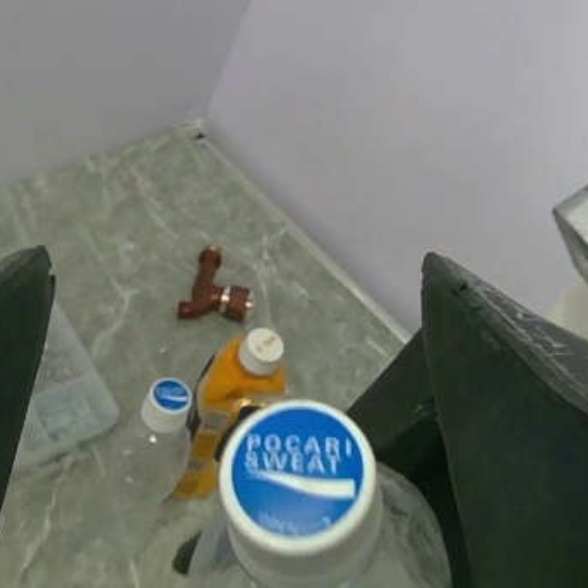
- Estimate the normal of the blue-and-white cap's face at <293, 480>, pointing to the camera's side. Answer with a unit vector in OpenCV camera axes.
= (-0.08, -0.48, -0.87)
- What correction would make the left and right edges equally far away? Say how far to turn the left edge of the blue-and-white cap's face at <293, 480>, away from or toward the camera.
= turn it toward the camera by 5 deg
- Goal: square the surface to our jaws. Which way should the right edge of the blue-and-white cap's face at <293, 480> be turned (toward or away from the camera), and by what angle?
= turn it away from the camera by 7 deg
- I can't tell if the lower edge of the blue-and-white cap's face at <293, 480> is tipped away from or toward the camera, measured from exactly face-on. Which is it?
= toward the camera
